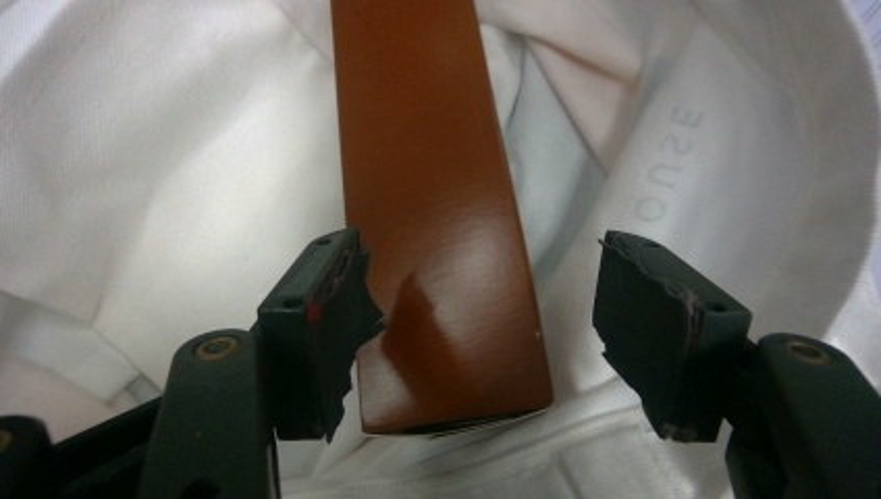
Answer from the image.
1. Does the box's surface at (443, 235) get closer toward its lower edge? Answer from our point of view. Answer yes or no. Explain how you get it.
Normal (right, down, forward): [-0.20, -0.28, -0.94]
Result: yes
